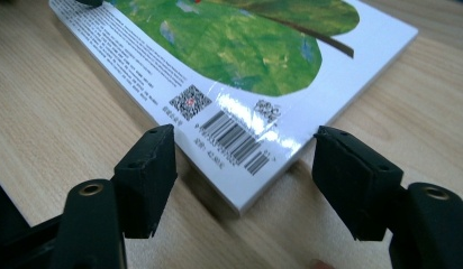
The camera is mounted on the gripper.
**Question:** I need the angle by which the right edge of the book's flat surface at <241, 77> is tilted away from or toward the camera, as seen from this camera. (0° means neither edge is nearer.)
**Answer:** 1 degree toward

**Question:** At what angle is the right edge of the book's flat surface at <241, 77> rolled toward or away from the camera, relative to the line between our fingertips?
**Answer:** 4 degrees toward

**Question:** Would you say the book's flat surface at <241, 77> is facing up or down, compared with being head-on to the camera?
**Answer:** up

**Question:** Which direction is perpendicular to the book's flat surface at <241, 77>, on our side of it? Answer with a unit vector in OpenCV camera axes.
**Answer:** (-0.04, -0.42, -0.91)

